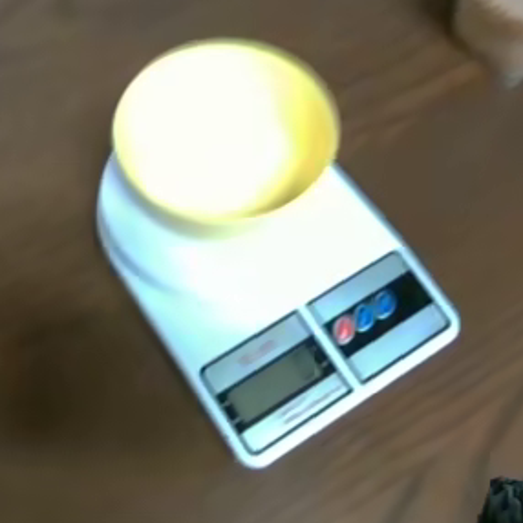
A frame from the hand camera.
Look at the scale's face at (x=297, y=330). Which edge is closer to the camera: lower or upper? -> lower
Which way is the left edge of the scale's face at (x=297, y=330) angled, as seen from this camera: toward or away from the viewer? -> toward
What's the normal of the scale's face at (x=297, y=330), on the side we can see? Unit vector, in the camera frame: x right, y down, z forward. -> x=0.14, y=-0.40, z=-0.91
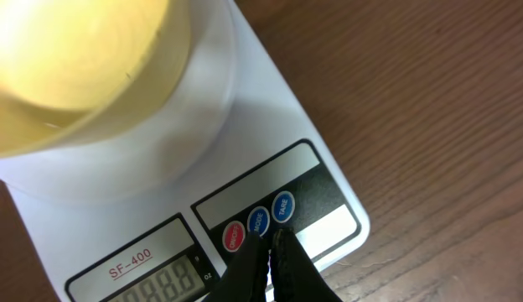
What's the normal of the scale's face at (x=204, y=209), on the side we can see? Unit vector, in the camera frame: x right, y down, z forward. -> x=-0.03, y=-0.05, z=-1.00
